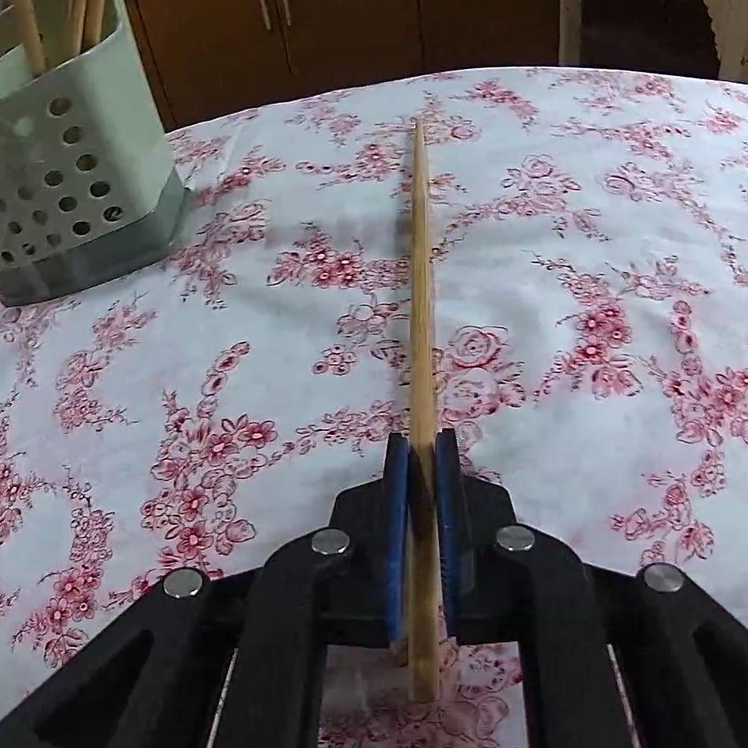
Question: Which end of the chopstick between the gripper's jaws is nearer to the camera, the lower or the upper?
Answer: lower

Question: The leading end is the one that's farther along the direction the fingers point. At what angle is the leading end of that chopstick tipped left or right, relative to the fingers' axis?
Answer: left by 1°

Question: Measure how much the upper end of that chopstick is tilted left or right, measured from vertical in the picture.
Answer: left by 1°

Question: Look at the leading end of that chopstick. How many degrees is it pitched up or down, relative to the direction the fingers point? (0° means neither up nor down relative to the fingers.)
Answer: up by 34°

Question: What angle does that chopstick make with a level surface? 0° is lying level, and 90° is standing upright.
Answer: 1°

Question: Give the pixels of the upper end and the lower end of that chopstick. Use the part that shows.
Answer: x=418, y=121 and x=426, y=701

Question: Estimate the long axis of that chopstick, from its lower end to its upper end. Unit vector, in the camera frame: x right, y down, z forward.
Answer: (0.05, -0.81, 0.59)

